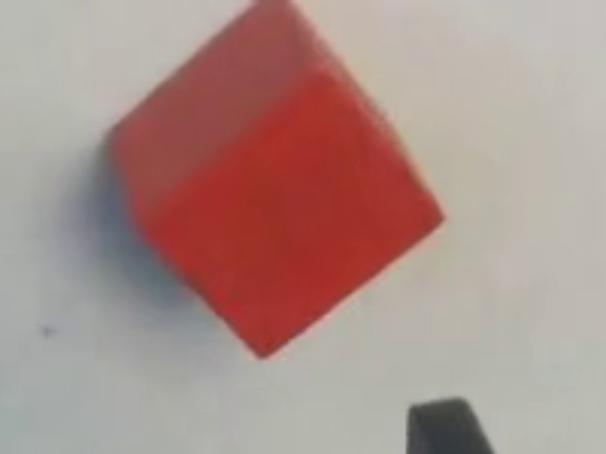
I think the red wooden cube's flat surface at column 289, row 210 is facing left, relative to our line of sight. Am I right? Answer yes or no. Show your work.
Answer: Normal (right, down, forward): x=0.21, y=0.45, z=-0.87
Result: no
